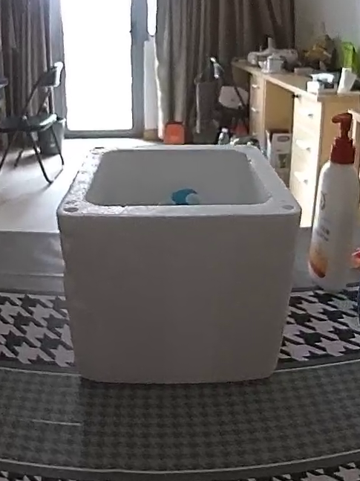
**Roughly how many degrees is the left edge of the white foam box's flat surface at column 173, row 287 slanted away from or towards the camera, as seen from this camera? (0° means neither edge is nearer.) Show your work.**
Normal (right, down, forward): x=0.04, y=0.46, z=-0.89
Result: towards by 2°

